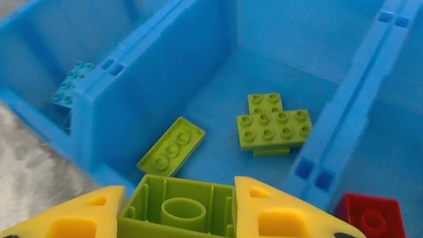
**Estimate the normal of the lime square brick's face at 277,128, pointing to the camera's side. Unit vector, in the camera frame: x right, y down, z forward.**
x=-0.08, y=-0.51, z=-0.86

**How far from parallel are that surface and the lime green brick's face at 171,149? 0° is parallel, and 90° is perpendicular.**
2 degrees

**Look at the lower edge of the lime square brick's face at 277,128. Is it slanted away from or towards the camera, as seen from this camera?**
Towards

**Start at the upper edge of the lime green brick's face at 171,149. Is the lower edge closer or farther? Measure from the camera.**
Closer

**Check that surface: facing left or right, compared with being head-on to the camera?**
Left

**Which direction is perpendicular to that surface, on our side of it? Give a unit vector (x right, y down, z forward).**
x=-0.07, y=-0.54, z=-0.84

